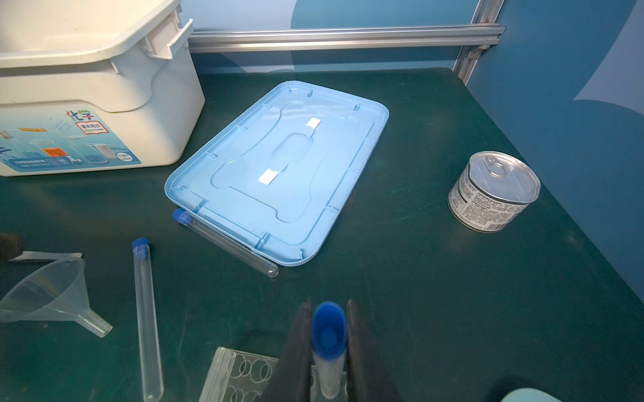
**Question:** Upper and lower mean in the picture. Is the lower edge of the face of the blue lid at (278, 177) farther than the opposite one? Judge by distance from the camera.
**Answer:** No

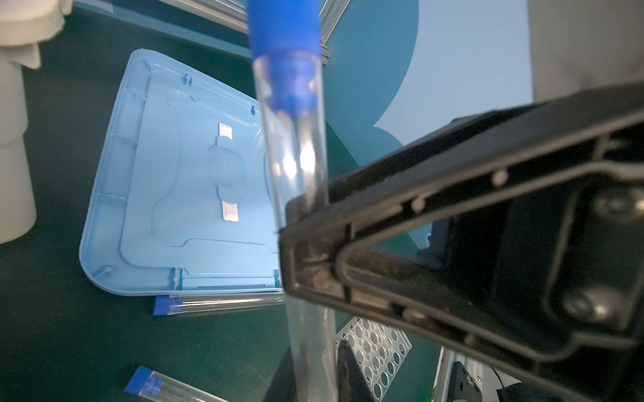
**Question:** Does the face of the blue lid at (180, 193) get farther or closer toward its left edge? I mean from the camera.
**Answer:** Closer

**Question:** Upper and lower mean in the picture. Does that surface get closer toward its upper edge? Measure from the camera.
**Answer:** No

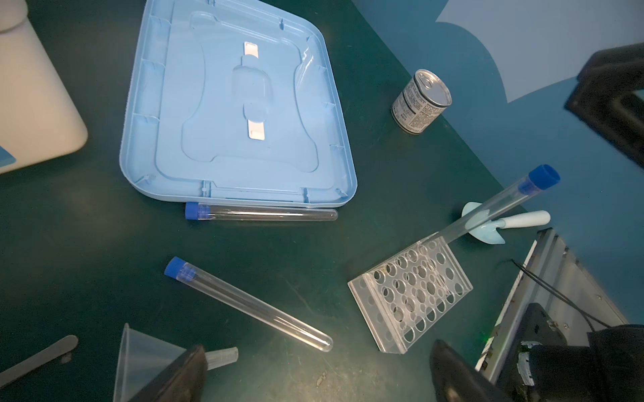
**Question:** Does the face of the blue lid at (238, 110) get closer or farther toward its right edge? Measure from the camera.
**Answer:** Farther

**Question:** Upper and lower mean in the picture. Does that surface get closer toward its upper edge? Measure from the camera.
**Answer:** No

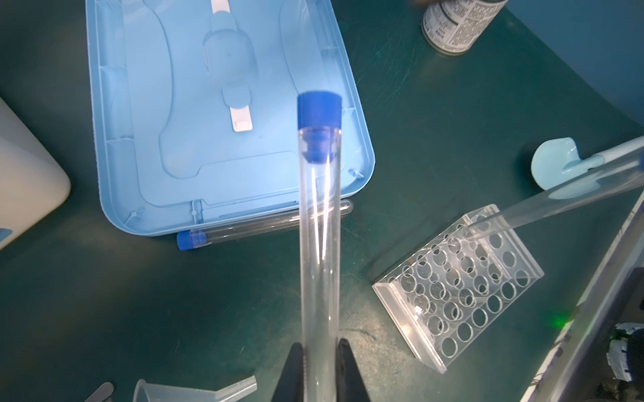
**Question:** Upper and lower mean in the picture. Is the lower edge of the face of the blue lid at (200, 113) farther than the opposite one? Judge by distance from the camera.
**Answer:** No

